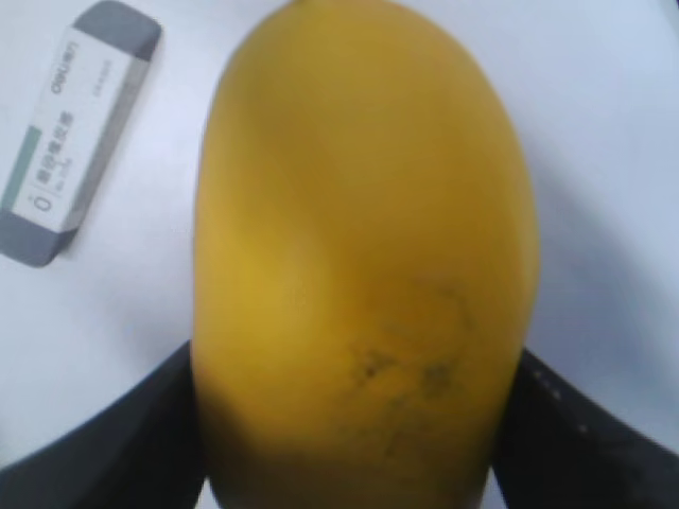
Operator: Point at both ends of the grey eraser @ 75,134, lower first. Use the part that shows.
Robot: 24,264 and 126,4
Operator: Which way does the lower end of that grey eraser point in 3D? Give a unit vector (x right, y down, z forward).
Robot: (-0.43, 0.89, 0.16)
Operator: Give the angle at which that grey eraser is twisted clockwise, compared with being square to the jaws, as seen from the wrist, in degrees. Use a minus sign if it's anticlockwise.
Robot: 25
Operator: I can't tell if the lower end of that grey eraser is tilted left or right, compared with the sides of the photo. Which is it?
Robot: Left.
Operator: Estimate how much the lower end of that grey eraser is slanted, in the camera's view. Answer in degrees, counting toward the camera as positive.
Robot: -9
